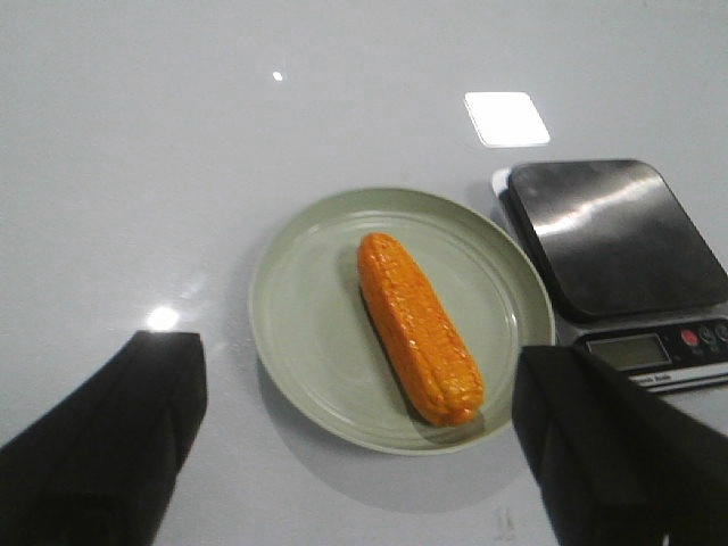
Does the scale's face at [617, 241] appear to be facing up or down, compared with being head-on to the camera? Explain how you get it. Normal (right, down, forward): (0.17, -0.54, -0.82)
Result: Up.
